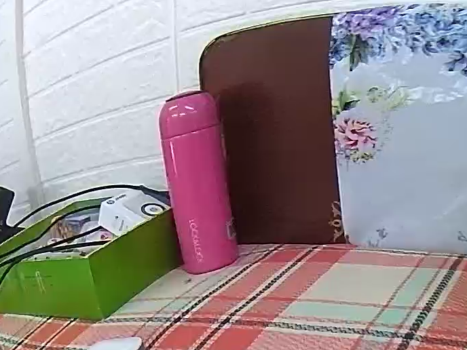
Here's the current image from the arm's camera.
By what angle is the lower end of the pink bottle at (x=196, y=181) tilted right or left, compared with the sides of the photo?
right by 9°
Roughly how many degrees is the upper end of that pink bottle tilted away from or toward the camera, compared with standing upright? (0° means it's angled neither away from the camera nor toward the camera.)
away by 5°
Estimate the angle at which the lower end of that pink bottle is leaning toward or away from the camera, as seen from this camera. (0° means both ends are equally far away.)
away by 6°
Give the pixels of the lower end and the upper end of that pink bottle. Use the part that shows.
(x=212, y=270) and (x=186, y=92)
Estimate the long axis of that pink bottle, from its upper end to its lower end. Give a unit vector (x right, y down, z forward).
(0.17, 0.98, 0.11)
